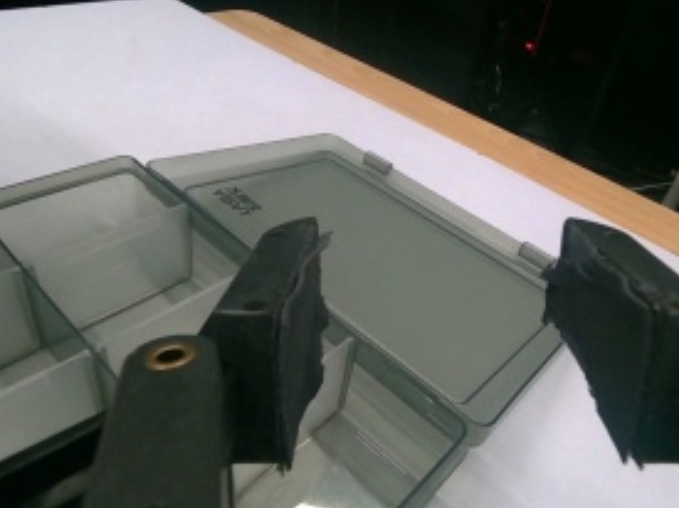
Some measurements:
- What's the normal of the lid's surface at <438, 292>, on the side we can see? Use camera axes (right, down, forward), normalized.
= x=0.10, y=-0.76, z=-0.64
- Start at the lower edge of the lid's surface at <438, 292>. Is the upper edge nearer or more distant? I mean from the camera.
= More distant.
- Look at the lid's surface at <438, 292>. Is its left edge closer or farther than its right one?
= Closer.
